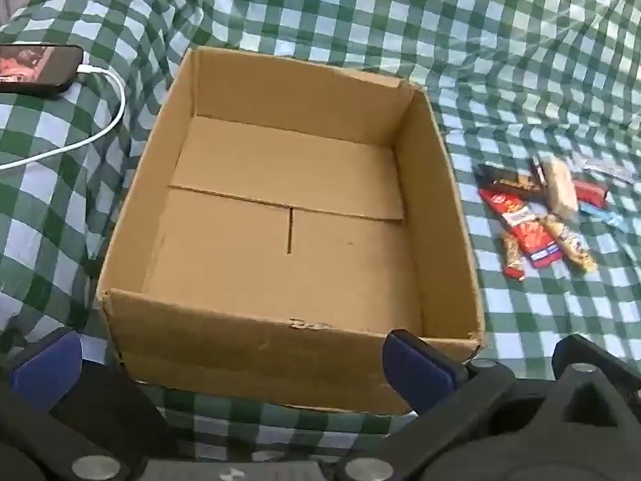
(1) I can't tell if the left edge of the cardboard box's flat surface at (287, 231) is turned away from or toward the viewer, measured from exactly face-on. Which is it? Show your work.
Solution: Normal (right, down, forward): [0.21, -0.61, -0.76]
Result: Toward
